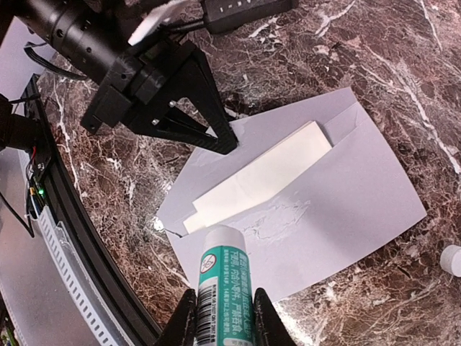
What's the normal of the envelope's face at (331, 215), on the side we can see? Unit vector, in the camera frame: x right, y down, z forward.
(-0.31, -0.11, -0.94)

